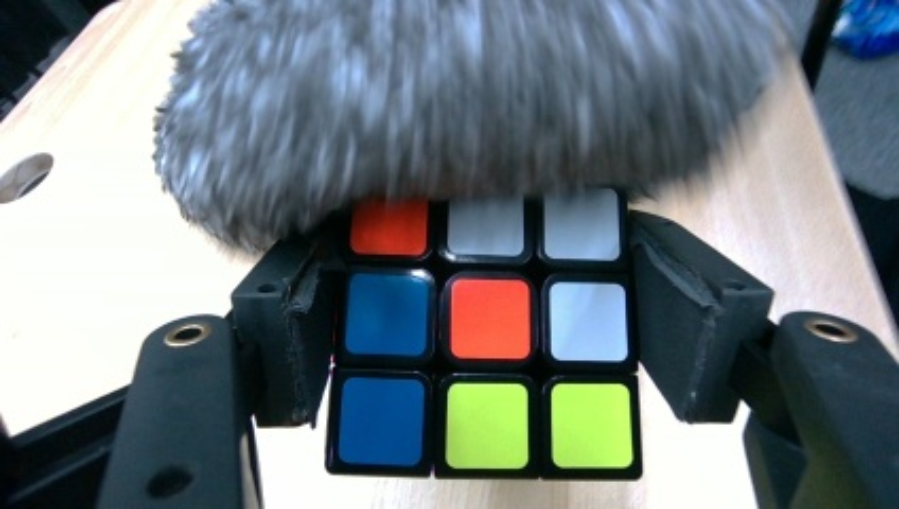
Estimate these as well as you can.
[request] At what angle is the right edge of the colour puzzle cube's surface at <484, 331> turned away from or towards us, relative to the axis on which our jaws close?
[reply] Towards by 1 deg
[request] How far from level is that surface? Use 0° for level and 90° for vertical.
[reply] 22 deg
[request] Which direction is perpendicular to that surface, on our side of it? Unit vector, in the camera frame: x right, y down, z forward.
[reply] (-0.01, -0.25, -0.97)
